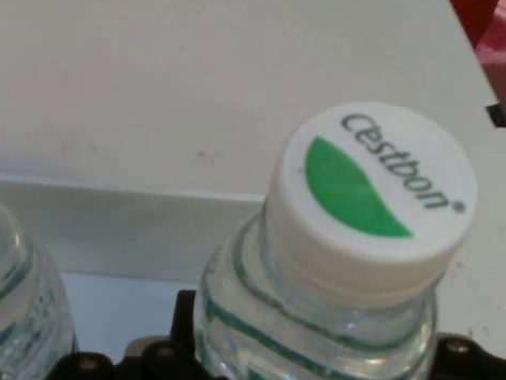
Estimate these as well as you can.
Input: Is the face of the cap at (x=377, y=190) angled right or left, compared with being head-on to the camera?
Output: Right.
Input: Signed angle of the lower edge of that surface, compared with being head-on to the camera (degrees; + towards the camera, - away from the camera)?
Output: 38
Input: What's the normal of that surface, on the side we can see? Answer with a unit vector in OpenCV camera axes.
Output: (0.08, -0.60, -0.80)
